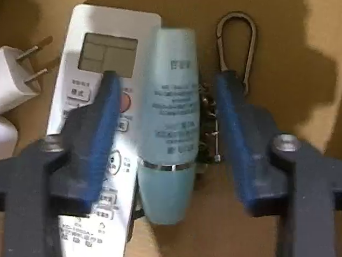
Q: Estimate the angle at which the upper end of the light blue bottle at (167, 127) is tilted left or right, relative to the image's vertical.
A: right by 2 deg
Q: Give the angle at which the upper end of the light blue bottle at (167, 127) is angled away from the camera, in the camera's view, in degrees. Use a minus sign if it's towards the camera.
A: -8
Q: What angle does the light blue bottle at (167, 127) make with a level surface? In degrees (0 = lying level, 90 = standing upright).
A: 1 deg
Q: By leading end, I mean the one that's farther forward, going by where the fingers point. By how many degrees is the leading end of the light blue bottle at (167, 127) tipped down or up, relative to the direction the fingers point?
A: up by 60 deg
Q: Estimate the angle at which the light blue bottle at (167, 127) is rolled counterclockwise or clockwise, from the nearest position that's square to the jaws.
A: clockwise by 2 deg
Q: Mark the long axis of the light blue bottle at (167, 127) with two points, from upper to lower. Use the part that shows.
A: (171, 28) and (164, 224)
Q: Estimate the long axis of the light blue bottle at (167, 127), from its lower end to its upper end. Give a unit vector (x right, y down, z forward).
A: [0.03, -0.99, -0.13]
